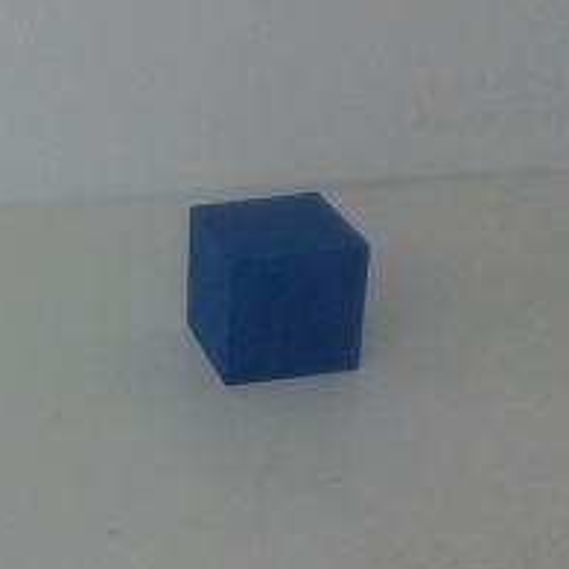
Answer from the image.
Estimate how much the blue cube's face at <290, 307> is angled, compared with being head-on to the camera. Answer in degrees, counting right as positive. 22
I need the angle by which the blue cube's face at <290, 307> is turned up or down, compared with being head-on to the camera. down by 28 deg
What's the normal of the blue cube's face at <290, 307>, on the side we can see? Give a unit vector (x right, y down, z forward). x=0.33, y=0.43, z=-0.84
